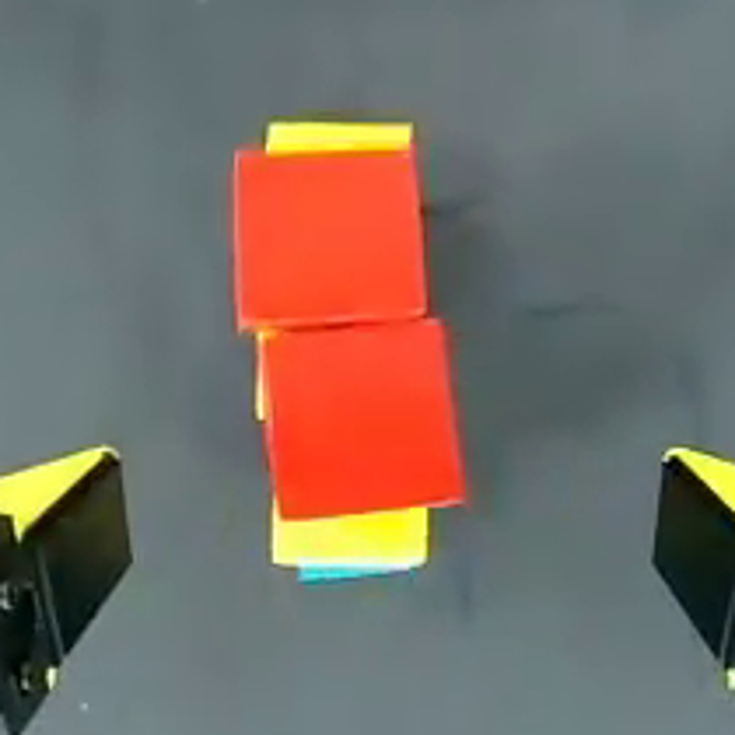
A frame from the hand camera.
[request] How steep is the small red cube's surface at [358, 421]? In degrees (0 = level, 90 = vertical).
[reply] 2°
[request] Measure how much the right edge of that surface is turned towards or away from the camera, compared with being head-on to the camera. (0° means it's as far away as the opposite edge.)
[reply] 1° away from the camera
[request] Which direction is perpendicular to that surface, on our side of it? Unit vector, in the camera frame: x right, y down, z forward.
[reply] [0.04, -0.06, -1.00]
